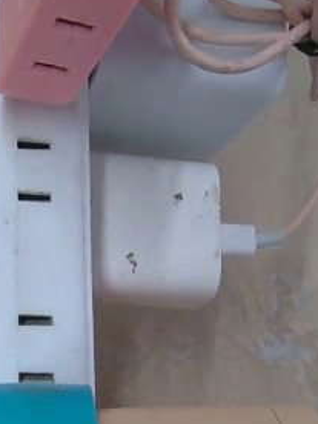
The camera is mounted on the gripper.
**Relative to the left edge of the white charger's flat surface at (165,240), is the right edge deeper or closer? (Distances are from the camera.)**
Deeper.

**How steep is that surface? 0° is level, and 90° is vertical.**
6°.

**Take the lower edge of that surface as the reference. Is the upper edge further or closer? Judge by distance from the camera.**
Further.

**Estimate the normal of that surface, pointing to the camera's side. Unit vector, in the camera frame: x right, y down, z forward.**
[0.42, -0.27, -0.87]

